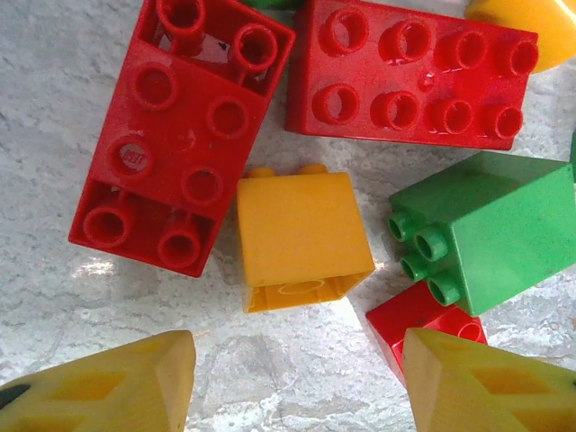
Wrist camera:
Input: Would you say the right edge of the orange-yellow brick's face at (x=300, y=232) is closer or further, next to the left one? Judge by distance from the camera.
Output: further
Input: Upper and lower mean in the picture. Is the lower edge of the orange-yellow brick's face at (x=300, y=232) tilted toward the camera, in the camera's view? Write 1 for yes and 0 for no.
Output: 1
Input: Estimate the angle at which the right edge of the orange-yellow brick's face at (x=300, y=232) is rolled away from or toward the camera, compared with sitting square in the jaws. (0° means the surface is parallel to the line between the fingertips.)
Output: 9° away
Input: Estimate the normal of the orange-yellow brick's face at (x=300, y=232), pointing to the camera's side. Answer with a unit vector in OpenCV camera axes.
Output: (0.14, -0.40, -0.90)
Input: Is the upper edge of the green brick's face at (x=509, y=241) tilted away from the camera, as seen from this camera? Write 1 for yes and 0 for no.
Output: 0
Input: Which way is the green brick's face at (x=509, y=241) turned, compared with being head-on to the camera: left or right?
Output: right
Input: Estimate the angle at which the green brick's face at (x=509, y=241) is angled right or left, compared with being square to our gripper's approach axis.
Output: 14° right
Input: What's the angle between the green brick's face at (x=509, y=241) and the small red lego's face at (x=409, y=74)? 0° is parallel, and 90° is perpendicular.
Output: 2°
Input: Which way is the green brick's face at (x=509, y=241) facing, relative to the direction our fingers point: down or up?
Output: up
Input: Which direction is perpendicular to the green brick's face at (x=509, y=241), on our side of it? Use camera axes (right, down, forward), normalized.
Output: (0.21, 0.25, -0.94)
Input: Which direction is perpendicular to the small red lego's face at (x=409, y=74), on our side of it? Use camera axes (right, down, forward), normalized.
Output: (0.22, 0.28, -0.93)
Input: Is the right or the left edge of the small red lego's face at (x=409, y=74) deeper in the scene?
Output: right
